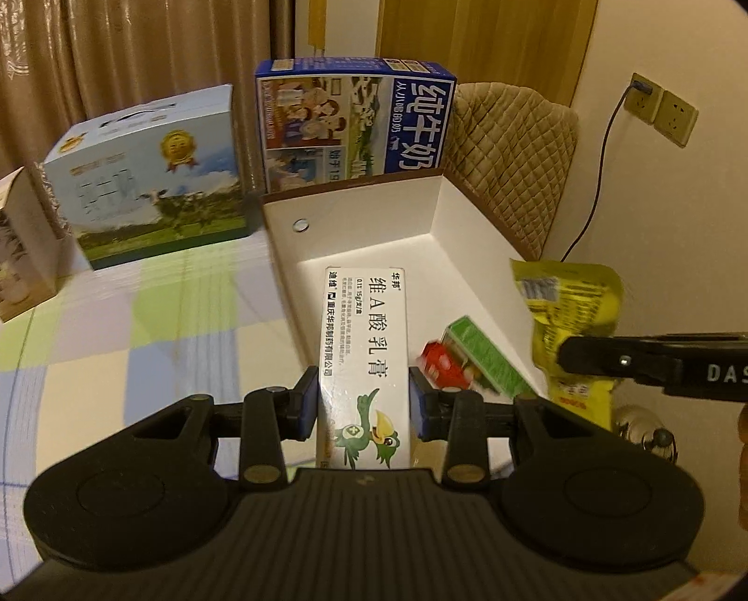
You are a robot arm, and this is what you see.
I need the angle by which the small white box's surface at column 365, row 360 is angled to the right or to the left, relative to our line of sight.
1 deg to the right
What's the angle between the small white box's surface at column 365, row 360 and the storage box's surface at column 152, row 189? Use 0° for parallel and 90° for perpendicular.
80 deg
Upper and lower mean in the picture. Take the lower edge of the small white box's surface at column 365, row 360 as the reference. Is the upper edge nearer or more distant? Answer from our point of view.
More distant
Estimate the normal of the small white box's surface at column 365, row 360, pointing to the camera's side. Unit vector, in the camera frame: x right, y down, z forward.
x=0.04, y=-0.47, z=-0.88
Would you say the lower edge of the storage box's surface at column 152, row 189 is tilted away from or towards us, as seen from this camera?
Away from us
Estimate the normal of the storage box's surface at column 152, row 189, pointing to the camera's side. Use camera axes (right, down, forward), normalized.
x=0.32, y=0.74, z=-0.59
